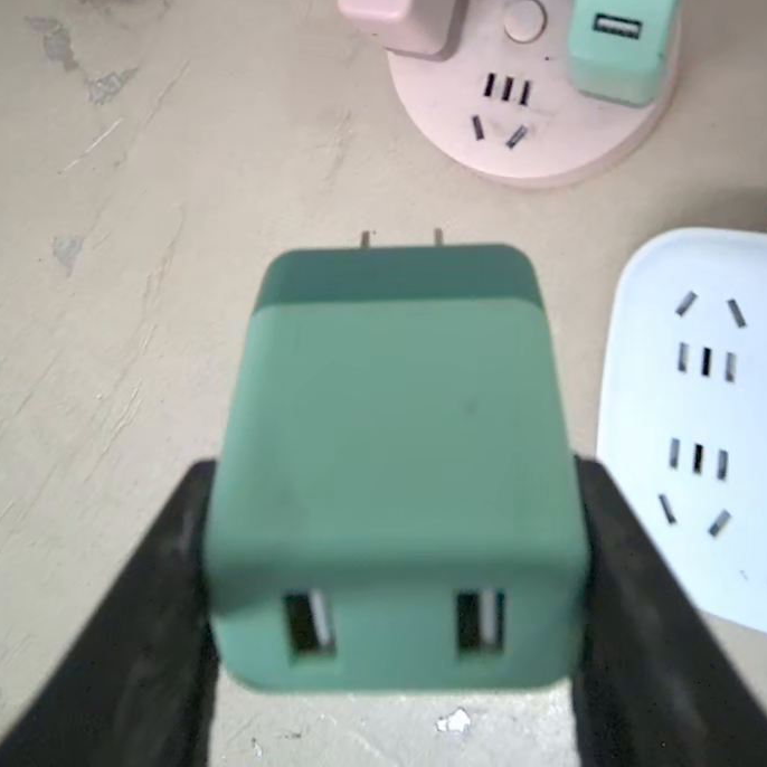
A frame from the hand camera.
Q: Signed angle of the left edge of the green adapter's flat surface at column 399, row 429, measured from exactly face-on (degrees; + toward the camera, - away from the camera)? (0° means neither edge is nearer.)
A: -2
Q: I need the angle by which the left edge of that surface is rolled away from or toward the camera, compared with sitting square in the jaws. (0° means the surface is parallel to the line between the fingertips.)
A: 2° away.
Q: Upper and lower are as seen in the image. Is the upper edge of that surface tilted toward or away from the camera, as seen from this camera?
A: Away.
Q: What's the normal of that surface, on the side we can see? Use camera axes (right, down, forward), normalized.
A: (-0.05, -0.60, -0.80)
